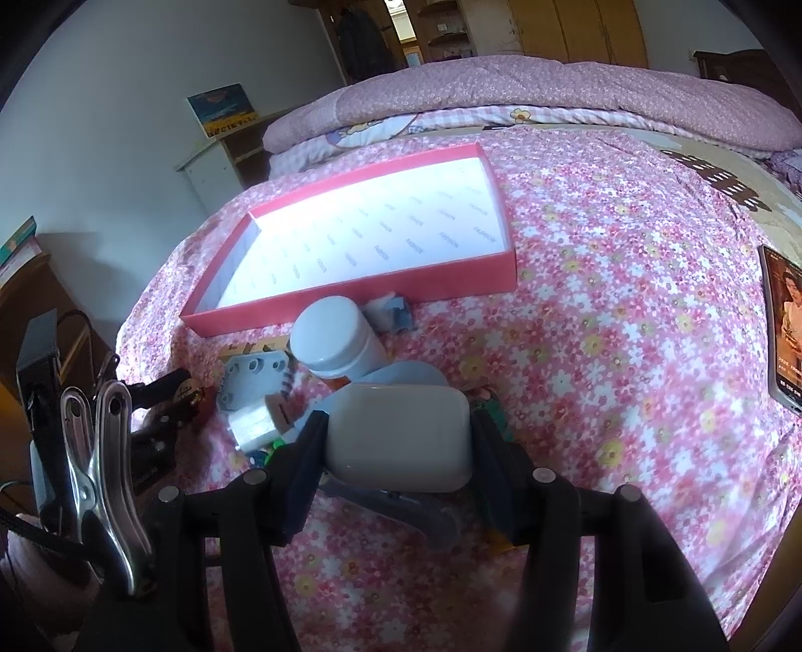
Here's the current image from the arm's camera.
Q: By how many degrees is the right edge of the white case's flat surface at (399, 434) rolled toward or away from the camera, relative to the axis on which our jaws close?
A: 4° toward.
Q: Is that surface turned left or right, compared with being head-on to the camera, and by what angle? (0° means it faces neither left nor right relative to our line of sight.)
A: 5° left.
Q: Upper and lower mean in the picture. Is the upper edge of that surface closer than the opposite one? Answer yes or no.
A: No.
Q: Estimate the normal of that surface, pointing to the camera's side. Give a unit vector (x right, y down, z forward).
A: x=-0.07, y=-0.63, z=-0.77
